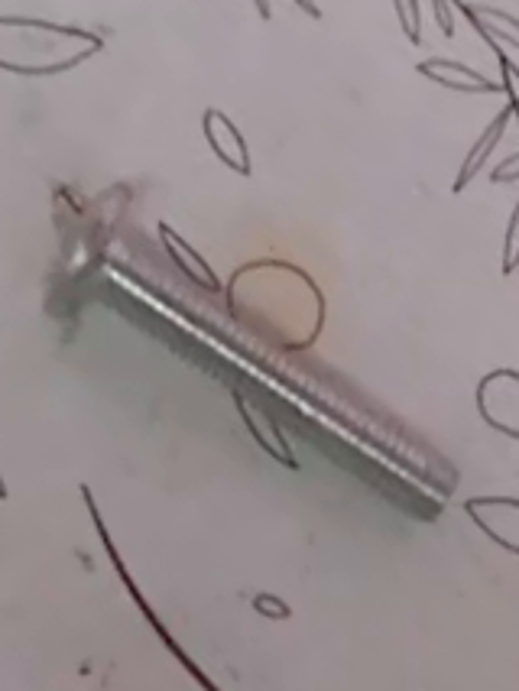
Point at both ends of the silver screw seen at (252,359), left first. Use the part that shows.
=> (41,214) and (452,498)
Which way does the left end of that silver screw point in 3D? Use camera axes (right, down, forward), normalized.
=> (-0.84, -0.54, 0.00)
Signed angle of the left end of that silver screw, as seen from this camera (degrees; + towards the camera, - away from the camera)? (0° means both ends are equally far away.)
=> 0
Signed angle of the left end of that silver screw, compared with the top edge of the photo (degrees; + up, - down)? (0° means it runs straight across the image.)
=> 35
